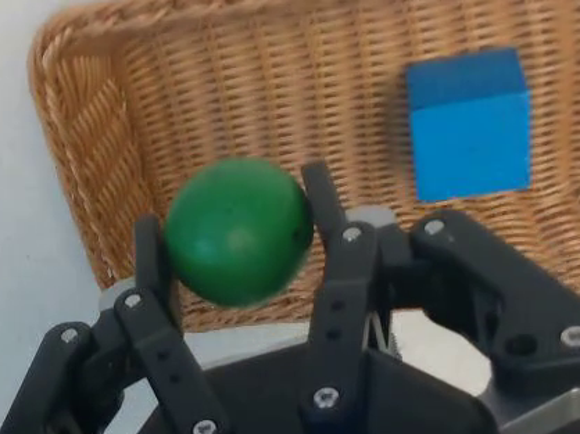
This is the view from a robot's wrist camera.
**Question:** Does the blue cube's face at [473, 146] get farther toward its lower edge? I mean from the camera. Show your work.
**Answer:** Normal (right, down, forward): [-0.10, 0.51, -0.86]
Result: yes

